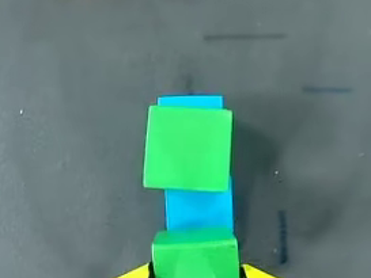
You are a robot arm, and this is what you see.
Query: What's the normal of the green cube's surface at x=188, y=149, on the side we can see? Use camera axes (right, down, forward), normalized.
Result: x=-0.05, y=-0.13, z=-0.99
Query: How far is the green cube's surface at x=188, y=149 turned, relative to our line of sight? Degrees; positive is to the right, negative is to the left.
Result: -2
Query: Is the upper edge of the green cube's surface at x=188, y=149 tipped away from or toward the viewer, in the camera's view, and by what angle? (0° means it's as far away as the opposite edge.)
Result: Away from the viewer by 5 degrees.
